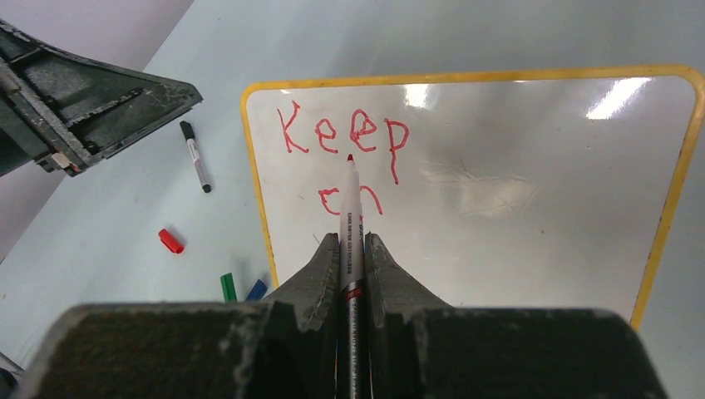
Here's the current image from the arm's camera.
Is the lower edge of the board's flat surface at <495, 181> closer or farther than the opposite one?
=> Farther.
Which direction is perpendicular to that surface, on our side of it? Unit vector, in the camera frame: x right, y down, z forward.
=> [-0.34, 0.35, -0.87]
